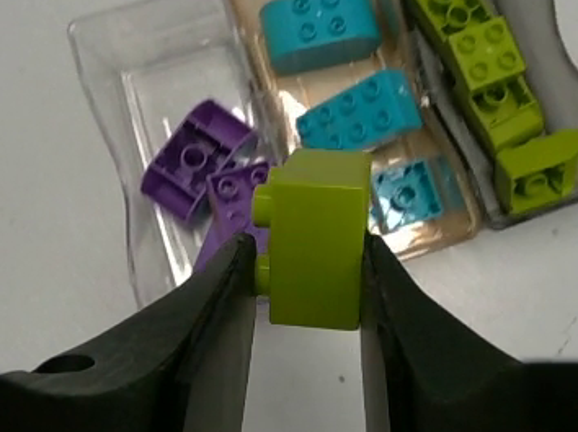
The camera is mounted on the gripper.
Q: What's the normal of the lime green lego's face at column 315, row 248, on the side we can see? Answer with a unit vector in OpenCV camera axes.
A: [-0.18, 0.36, -0.91]
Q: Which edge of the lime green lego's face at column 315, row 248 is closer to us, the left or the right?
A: right
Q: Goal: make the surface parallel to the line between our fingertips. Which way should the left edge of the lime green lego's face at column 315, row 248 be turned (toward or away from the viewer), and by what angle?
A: turn it toward the viewer by 6 deg
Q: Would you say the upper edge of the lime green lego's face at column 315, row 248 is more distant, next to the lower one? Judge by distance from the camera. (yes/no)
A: no
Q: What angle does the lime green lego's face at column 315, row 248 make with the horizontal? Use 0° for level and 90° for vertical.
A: 28 deg
